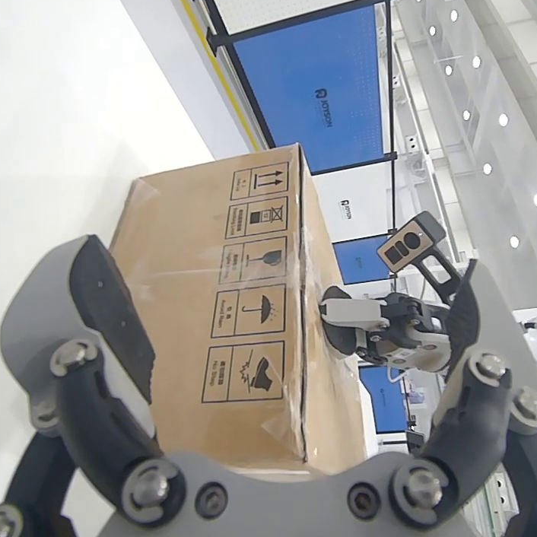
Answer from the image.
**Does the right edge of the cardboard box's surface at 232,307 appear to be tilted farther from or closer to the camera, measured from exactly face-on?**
closer to the camera

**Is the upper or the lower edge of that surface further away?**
the upper edge

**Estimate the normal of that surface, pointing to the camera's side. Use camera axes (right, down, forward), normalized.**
(-0.28, -0.51, -0.81)

